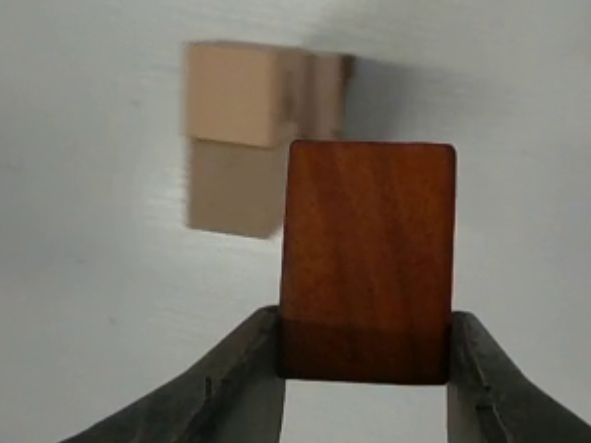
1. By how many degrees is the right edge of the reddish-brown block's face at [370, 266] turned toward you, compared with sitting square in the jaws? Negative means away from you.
1
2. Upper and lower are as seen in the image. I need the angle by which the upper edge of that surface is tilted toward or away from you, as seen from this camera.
away by 3°
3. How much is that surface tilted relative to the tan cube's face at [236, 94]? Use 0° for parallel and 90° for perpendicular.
22°
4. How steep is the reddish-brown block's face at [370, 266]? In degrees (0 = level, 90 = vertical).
23°
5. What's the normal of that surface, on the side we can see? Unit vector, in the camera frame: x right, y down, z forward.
x=-0.15, y=-0.11, z=-0.98
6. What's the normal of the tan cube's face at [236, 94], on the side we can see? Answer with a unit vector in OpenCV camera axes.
x=-0.31, y=0.24, z=-0.92
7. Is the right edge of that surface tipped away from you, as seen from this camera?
nope
